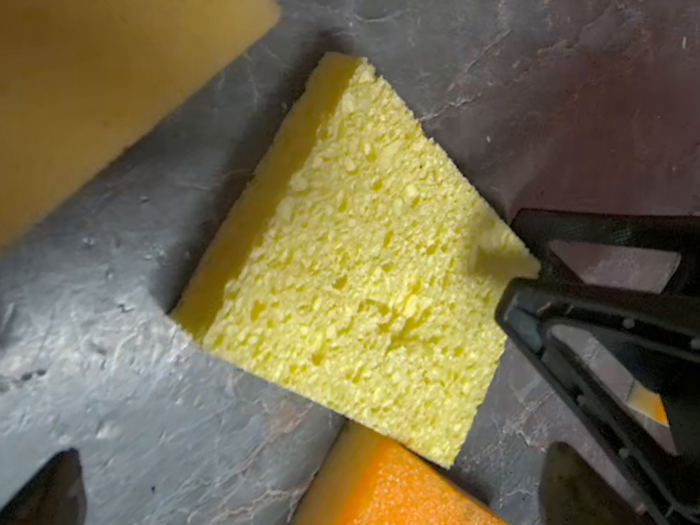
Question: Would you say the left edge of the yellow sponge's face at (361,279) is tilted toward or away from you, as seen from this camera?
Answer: toward

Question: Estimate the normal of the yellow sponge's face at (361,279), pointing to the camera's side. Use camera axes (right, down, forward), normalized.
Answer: (0.65, 0.30, -0.69)

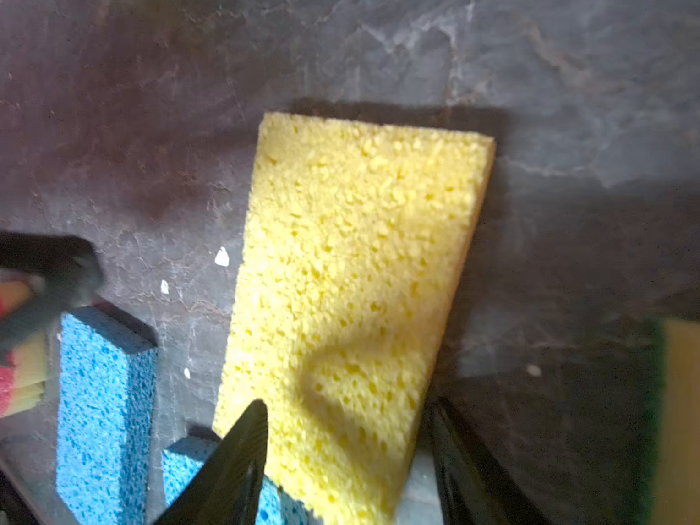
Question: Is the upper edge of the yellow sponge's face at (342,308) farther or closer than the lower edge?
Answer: closer

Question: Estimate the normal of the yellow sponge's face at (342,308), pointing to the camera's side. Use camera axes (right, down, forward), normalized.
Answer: (-0.48, 0.09, -0.87)

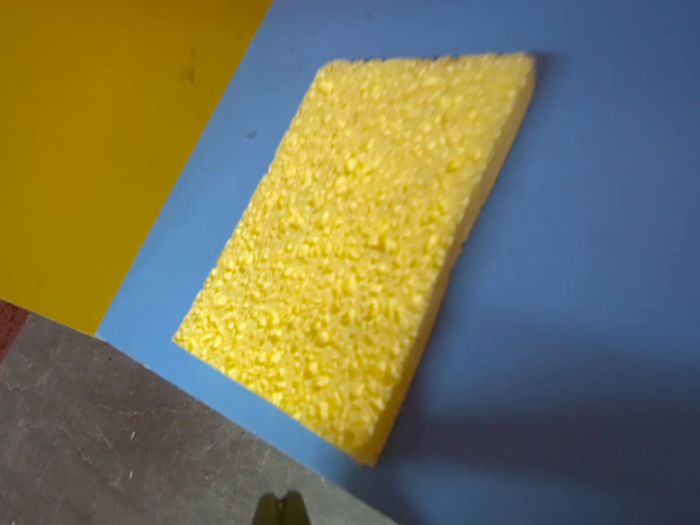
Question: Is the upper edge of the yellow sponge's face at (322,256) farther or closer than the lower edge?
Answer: farther

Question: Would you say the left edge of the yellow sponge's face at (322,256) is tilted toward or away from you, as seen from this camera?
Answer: away

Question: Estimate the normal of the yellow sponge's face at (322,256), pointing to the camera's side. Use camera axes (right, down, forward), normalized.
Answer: (-0.29, -0.45, -0.85)

